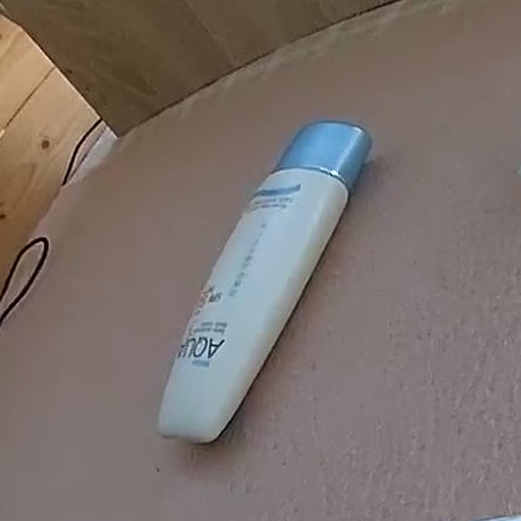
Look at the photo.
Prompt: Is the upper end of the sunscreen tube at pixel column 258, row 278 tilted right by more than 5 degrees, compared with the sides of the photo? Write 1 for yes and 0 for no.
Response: 1

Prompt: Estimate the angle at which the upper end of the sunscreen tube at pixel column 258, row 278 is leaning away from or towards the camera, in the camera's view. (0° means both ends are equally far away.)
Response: away from the camera by 22 degrees

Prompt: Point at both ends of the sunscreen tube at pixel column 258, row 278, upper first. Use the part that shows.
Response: column 346, row 119 and column 183, row 444

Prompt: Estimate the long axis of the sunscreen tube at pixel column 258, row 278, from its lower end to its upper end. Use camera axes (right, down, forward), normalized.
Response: [0.40, -0.83, 0.38]

